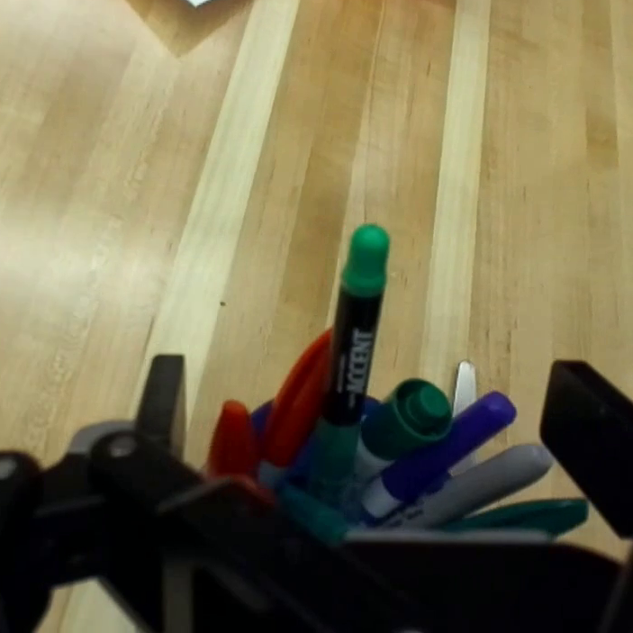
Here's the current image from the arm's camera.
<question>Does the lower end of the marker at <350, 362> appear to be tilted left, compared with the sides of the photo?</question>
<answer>yes</answer>
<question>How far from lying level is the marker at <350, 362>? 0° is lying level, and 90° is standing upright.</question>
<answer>54 deg</answer>
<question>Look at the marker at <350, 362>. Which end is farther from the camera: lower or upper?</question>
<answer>lower</answer>
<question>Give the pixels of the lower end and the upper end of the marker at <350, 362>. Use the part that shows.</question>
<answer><325, 503> and <375, 225></answer>
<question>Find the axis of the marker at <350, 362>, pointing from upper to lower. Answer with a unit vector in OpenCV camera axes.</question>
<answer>[-0.11, 0.82, 0.57]</answer>
